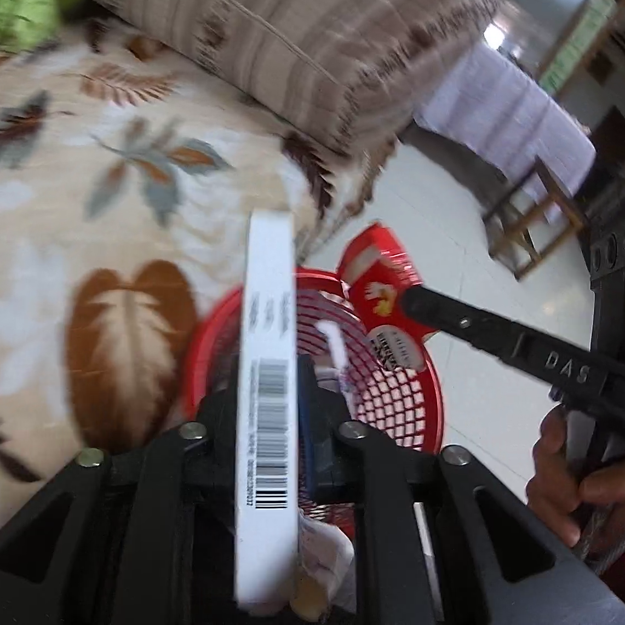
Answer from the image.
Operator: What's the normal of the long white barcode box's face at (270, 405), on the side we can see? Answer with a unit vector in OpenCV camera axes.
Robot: [0.20, -0.46, -0.87]
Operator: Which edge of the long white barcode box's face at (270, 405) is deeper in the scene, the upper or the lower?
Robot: The upper edge.
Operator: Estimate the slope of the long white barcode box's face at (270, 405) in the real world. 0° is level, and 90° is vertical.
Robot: 15°.
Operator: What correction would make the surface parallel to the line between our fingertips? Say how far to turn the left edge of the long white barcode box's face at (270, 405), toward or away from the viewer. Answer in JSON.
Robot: {"turn": "away", "degrees": 5}
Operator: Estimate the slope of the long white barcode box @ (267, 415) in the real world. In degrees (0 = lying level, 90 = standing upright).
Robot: 3°.
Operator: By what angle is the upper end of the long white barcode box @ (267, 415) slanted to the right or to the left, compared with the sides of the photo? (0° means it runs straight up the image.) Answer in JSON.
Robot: {"direction": "right", "degrees": 1}
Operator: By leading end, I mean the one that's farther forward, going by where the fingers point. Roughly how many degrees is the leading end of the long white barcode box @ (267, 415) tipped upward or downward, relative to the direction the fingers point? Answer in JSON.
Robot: {"direction": "up", "degrees": 41}
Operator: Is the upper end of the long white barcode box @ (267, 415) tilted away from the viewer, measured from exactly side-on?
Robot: Yes.
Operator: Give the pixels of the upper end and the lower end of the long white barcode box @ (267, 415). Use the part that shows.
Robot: (271, 211) and (264, 613)
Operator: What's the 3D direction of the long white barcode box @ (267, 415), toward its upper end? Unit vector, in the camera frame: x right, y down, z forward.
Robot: [-0.05, -0.88, 0.46]
